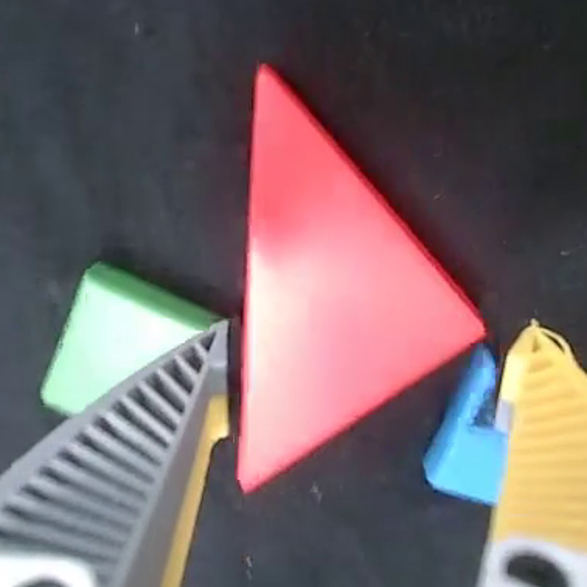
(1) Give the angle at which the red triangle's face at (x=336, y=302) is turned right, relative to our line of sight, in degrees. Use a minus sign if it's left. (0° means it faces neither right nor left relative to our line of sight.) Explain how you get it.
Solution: Normal (right, down, forward): (-0.08, 0.41, -0.91)
Result: -1
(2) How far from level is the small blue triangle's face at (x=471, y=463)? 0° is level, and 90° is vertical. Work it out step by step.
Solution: Normal (right, down, forward): (-0.14, 0.40, -0.91)
Up: (-0.04, 0.45, -0.89)
Result: 6°
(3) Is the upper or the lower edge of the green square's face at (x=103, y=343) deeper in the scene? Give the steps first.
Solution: Normal (right, down, forward): (-0.08, 0.42, -0.90)
Result: lower
